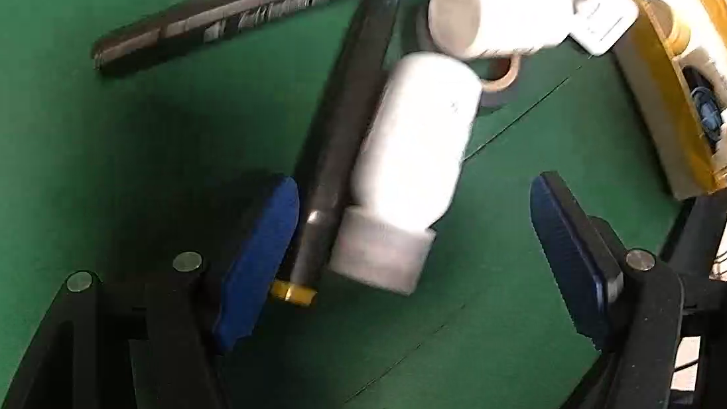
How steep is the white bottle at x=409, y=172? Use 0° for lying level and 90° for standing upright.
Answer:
9°
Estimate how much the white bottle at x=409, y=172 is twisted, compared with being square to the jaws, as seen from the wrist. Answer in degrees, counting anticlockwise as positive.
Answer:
-21
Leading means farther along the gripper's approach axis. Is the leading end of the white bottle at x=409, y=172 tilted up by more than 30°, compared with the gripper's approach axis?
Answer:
Yes
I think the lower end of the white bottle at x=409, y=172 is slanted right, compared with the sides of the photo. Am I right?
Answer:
No
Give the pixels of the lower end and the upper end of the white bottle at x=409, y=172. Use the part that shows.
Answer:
x=373, y=287 and x=444, y=55
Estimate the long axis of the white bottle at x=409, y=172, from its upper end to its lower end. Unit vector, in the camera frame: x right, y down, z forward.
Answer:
(-0.31, 0.95, -0.06)
